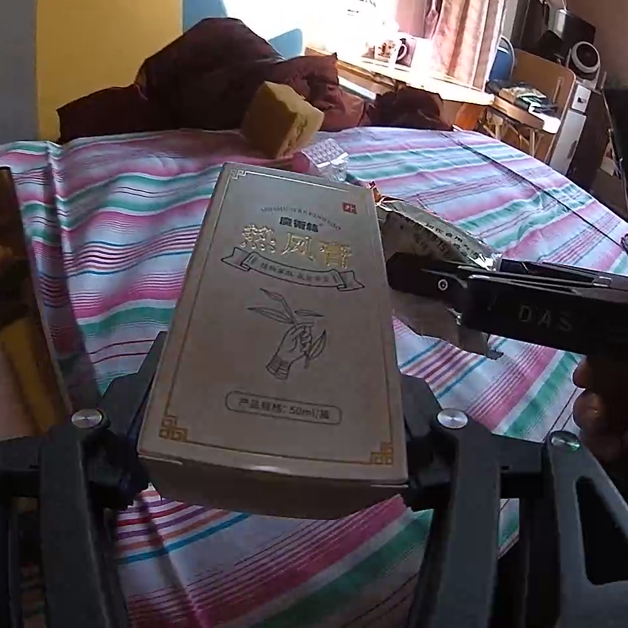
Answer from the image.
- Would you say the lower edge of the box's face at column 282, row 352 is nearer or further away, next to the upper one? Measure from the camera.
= Nearer.
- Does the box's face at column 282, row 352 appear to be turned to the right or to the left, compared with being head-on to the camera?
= Right.
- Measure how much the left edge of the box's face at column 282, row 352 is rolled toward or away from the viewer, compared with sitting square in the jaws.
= 6° toward.
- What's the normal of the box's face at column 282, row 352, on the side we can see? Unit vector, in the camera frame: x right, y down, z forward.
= x=0.20, y=-0.59, z=-0.78
